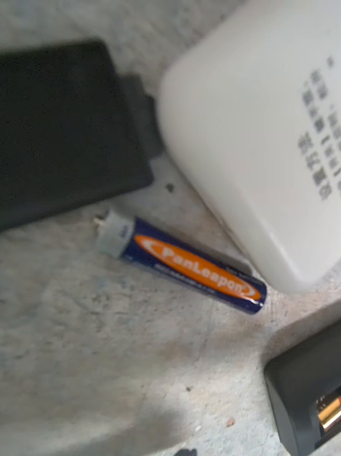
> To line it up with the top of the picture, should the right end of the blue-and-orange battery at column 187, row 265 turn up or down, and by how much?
Turn it 26° up.
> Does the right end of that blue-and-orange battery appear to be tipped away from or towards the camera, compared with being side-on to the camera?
Away from the camera.
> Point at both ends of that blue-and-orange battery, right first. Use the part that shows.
column 264, row 303 and column 96, row 220
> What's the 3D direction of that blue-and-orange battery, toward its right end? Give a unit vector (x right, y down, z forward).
[0.85, 0.44, 0.29]
